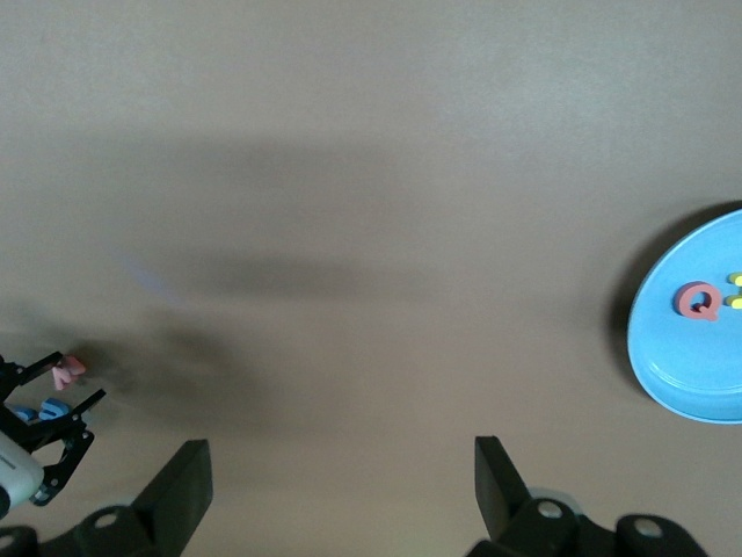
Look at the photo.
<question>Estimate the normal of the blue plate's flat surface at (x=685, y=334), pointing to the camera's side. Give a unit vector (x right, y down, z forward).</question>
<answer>(-0.04, 0.32, -0.95)</answer>
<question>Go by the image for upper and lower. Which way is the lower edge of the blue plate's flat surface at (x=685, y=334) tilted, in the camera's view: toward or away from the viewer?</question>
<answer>away</answer>
